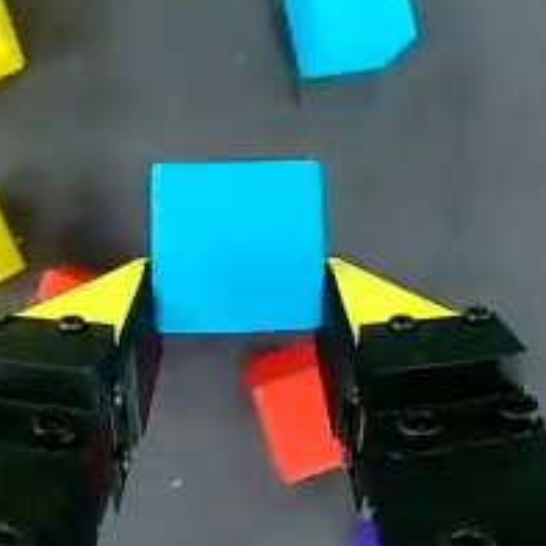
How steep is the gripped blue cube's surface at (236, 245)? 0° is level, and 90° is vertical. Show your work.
Normal (right, down, forward): x=0.08, y=0.07, z=-0.99
Up: x=0.15, y=0.06, z=-0.99
Result: 4°.
